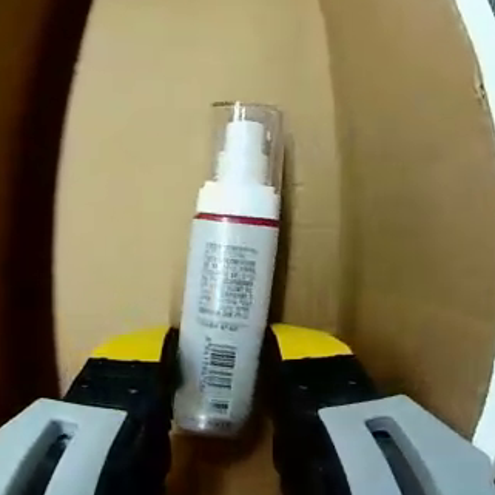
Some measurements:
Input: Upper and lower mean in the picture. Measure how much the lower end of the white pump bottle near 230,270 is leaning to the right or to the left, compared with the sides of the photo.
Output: 7° to the left
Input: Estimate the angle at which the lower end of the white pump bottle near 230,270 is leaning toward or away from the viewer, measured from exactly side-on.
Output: 3° toward the viewer
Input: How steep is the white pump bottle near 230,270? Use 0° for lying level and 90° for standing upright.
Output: 8°
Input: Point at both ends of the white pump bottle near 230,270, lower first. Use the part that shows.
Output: 207,436 and 250,102
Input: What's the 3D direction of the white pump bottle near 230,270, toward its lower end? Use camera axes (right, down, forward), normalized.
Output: [-0.11, 0.99, -0.11]
